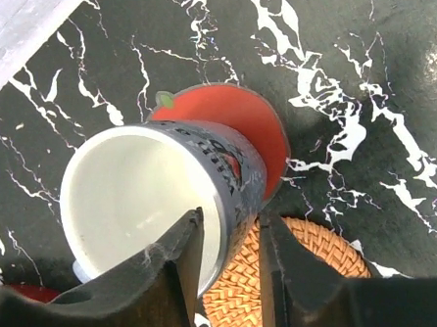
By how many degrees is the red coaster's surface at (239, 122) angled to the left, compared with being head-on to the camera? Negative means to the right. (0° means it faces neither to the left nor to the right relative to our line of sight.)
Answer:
19
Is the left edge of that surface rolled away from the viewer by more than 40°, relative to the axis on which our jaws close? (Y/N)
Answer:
N
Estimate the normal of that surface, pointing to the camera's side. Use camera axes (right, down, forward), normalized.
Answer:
(-0.37, 0.14, -0.92)
